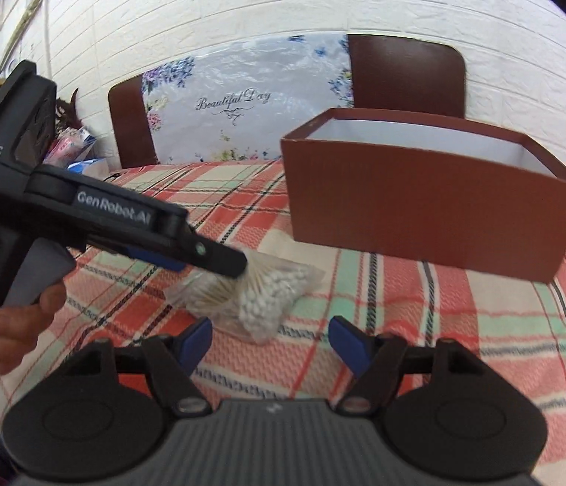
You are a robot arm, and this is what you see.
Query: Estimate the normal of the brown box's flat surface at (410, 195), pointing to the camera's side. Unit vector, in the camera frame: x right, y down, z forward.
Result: [-0.39, 0.61, -0.69]
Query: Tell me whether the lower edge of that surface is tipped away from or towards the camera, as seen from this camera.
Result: away from the camera
